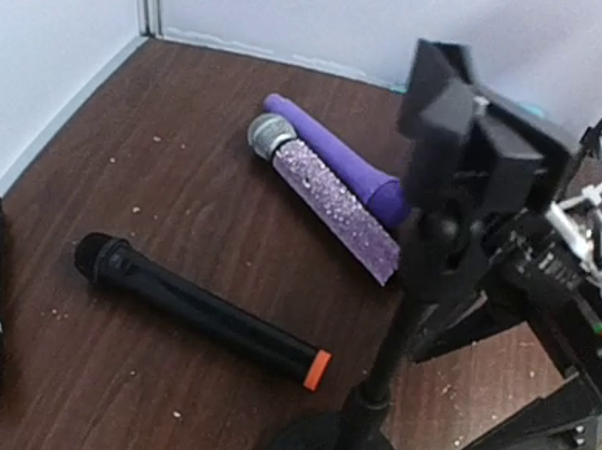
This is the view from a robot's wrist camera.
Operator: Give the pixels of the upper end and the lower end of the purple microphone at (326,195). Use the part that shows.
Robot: (256,117) and (395,274)
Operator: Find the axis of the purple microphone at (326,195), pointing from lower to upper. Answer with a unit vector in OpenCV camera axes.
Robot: (-0.56, -0.68, 0.47)
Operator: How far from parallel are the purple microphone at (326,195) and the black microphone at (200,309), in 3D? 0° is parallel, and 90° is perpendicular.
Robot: 29 deg
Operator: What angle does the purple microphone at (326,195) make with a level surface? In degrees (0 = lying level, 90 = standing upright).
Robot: 3 deg
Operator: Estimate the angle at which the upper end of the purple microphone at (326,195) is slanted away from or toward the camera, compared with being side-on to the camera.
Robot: away from the camera by 30 deg
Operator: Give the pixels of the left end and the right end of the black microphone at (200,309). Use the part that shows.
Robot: (79,242) and (323,373)
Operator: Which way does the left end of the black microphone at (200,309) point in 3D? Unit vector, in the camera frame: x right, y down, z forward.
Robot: (-0.89, -0.43, 0.17)
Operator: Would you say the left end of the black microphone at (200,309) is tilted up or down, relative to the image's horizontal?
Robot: up
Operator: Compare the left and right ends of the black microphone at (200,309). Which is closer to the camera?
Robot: the right end
